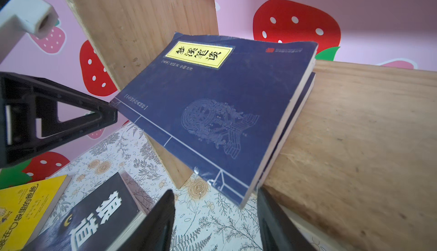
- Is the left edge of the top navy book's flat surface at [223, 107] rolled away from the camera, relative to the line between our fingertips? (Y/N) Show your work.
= Normal (right, down, forward): x=-0.32, y=-0.52, z=-0.80
Line between the fingertips: x=1.00, y=0.00, z=0.03
Result: Y
